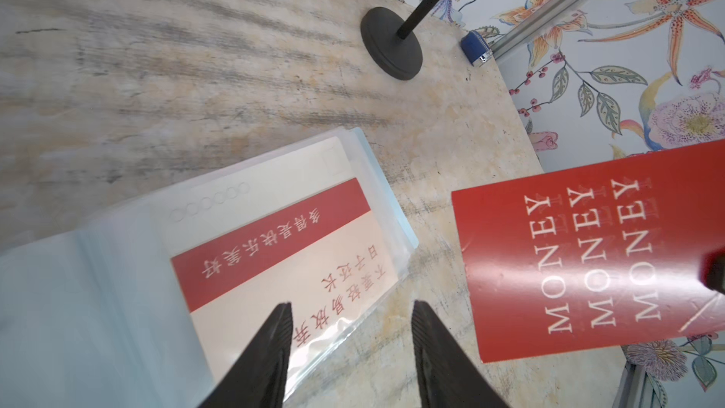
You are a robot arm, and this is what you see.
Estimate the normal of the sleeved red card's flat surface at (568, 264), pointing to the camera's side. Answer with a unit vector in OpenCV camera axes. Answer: (-0.13, 0.11, -0.99)
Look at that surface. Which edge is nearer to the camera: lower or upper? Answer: upper
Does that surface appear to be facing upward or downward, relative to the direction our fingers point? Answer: up
